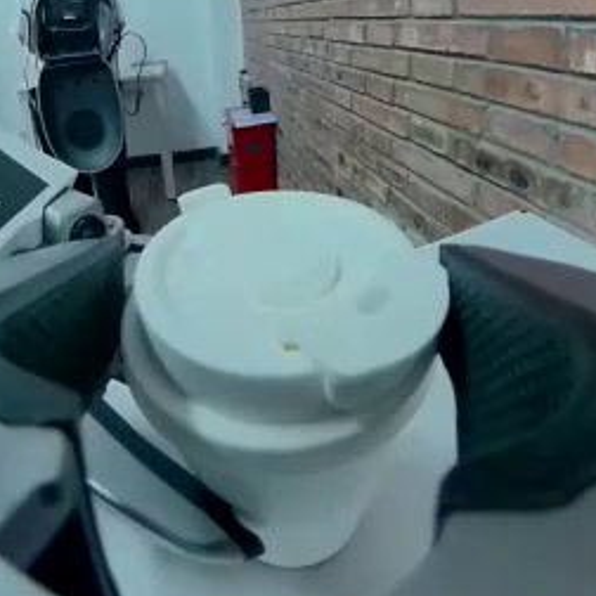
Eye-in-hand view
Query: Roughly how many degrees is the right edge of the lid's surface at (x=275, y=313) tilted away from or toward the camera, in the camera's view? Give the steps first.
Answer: Normal (right, down, forward): [0.04, -0.41, -0.91]
Result: 0 degrees
